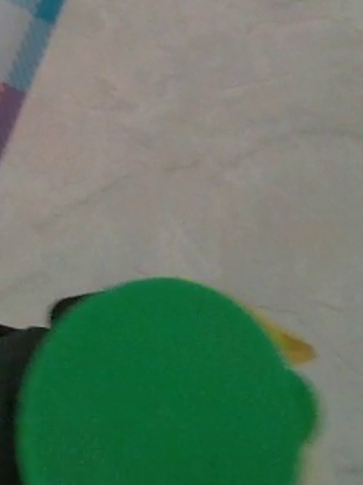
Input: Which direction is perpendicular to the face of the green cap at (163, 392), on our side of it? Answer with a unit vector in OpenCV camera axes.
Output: [0.01, -0.30, -0.95]
